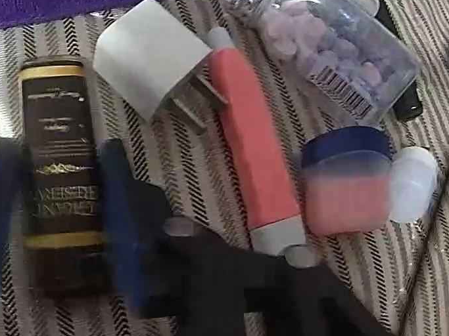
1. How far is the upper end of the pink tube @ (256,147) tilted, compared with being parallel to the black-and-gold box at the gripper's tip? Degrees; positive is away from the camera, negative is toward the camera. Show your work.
Ends: upper (223,47); lower (281,248)
Axis, lower to upper (right, down, forward): x=-0.27, y=-0.94, z=0.20
Other ends: upper (54,55); lower (71,299)
Other axis, lower to upper: x=-0.23, y=-0.95, z=0.23
Result: -2
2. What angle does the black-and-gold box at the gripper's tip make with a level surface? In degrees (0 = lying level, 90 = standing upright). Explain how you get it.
Ends: upper (54,55); lower (71,299)
Axis, lower to upper (right, down, forward): x=-0.23, y=-0.95, z=0.23
Up: x=0.36, y=-0.26, z=-0.90
Result: 2 degrees
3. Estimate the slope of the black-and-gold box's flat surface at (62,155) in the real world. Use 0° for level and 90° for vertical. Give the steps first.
Normal (right, down, forward): x=0.34, y=-0.31, z=-0.89
Up: x=0.36, y=-0.26, z=-0.90
Result: 3 degrees
